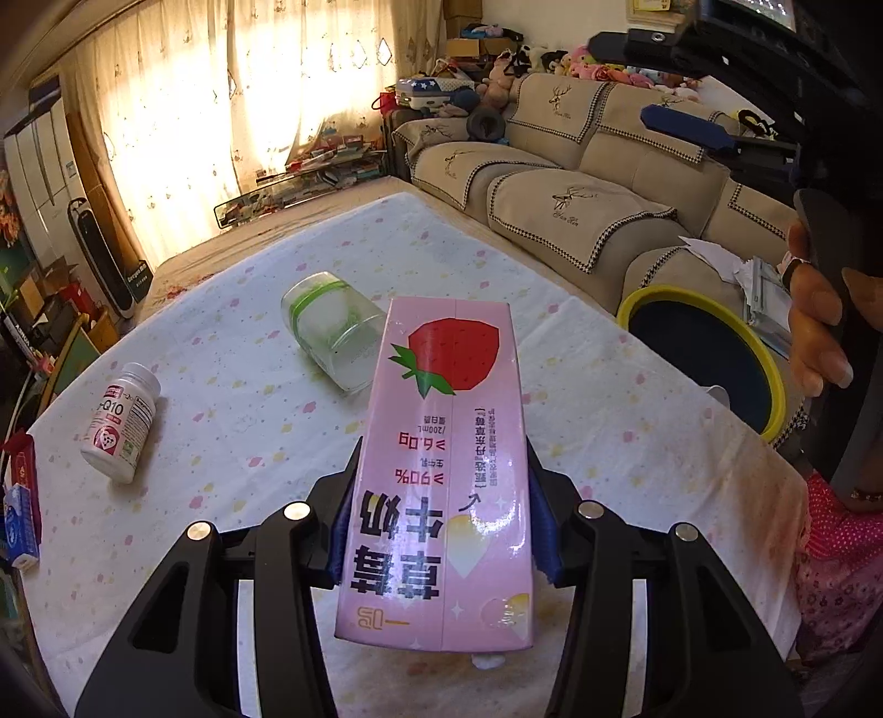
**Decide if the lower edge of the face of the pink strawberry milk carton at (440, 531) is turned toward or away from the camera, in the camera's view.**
toward

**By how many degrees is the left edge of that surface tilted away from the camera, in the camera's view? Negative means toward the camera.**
-3

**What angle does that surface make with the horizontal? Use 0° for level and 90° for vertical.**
5 degrees

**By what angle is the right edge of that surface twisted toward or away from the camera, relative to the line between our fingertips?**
2 degrees away

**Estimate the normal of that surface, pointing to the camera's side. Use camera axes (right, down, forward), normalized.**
[0.05, -0.66, -0.75]

